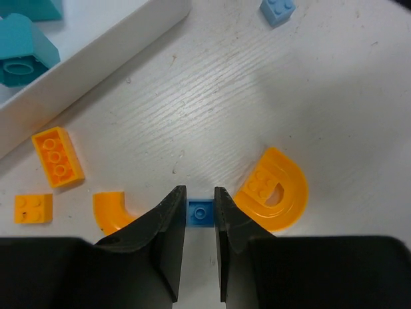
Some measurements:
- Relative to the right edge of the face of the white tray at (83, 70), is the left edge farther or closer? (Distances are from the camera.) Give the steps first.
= Normal (right, down, forward): (0.65, 0.76, -0.02)
Result: Closer
